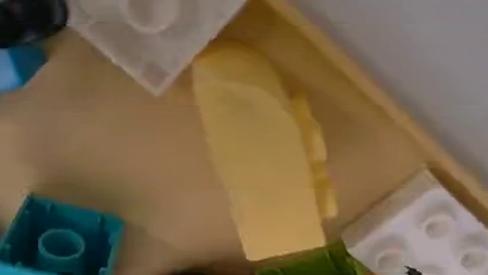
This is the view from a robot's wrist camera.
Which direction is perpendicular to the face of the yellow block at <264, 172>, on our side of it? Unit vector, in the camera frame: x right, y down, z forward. [0.05, 0.41, -0.91]
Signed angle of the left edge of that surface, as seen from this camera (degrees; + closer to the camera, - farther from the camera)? 6
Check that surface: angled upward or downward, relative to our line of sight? down
